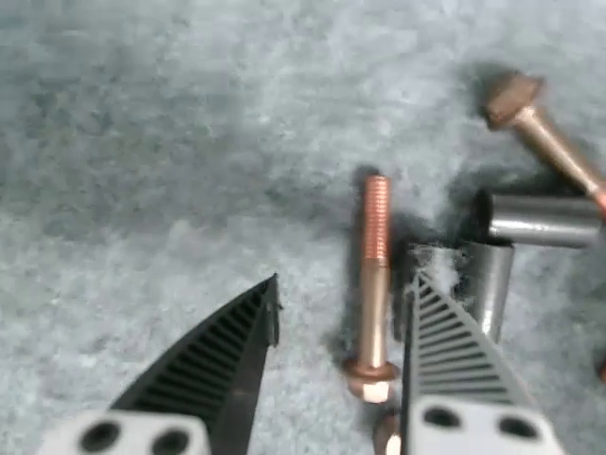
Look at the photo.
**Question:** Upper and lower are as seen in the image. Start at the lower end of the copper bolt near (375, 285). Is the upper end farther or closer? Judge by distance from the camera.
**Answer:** Closer

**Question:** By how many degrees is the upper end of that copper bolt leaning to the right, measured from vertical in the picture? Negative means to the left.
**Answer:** 2

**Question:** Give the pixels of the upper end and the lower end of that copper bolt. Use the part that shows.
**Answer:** (380, 175) and (370, 402)

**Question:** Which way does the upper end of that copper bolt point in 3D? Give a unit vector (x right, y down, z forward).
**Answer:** [0.03, -1.00, -0.09]

